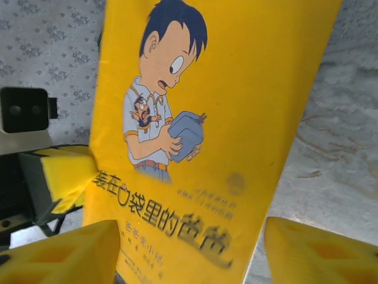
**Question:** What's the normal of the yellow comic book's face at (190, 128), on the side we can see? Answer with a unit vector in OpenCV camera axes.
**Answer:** x=-0.60, y=0.03, z=-0.80

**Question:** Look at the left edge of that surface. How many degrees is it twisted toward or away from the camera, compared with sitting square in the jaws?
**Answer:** 37 degrees away.

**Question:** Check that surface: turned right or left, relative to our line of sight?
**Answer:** Left.

